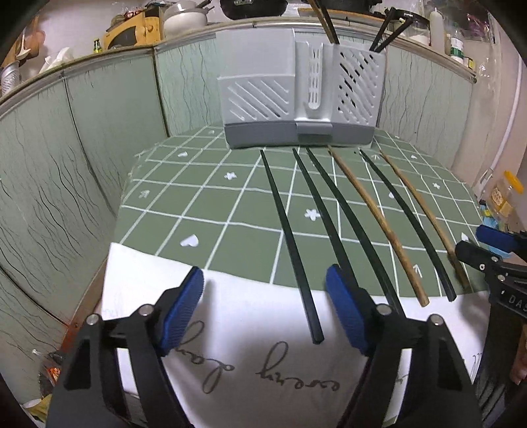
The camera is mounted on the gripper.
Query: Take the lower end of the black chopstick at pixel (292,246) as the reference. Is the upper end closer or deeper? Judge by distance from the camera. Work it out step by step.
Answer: Ends: upper (261,150); lower (319,343)
Axis, lower to upper (right, down, forward): [-0.15, -0.67, 0.72]
Result: Deeper.
